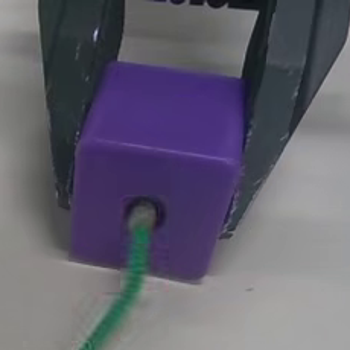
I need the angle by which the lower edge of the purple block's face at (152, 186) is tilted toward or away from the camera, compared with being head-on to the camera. 32° away from the camera.
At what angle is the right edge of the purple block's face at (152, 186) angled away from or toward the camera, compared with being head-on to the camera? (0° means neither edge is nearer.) 6° toward the camera.
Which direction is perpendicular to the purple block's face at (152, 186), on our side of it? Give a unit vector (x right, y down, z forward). (-0.06, 0.52, -0.86)
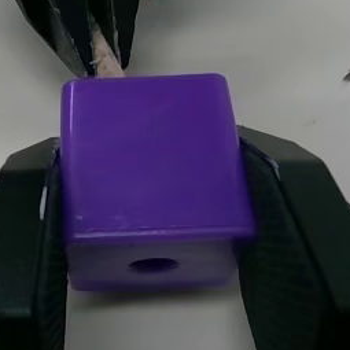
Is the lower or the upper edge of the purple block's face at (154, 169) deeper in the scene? The upper edge.
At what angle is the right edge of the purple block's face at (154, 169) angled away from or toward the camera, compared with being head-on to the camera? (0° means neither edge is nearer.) 5° away from the camera.
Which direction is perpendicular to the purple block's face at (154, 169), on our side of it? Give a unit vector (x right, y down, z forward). (0.11, -0.46, -0.88)
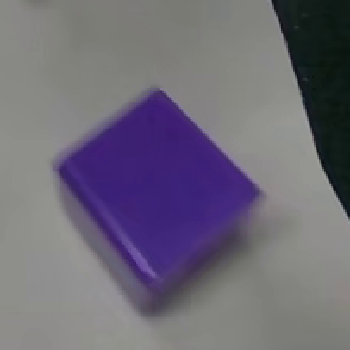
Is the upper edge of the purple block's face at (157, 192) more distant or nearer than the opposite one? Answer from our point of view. More distant.
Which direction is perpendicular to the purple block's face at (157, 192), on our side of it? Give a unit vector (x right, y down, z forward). (0.01, -0.34, -0.94)
